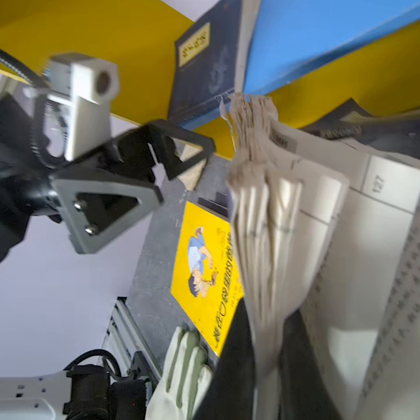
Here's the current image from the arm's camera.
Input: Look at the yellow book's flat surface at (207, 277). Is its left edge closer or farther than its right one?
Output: farther
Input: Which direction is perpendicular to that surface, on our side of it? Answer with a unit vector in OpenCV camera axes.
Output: x=-0.86, y=-0.10, z=-0.51
